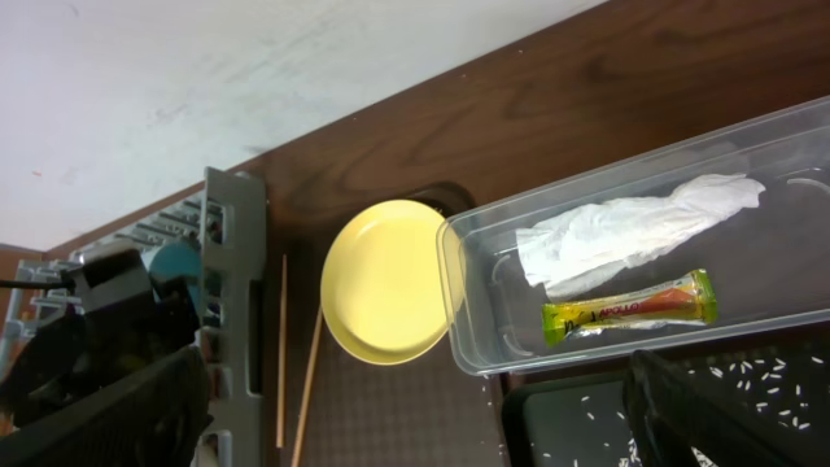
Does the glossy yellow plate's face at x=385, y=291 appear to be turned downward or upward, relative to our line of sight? Upward.
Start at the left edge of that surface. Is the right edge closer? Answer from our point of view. Yes.
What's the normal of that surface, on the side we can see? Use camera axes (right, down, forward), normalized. (-0.45, -0.27, -0.85)
